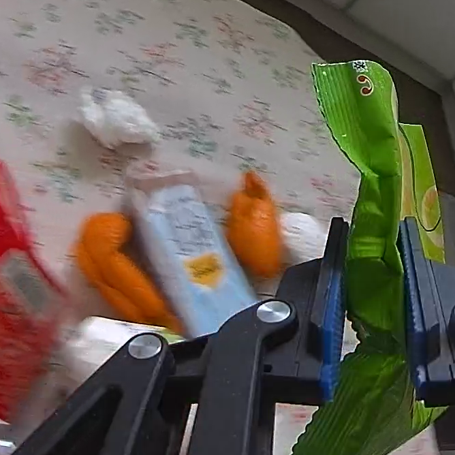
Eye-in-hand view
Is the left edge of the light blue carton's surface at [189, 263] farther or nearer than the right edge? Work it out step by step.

Normal (right, down, forward): x=0.41, y=-0.41, z=-0.82
Result: Nearer

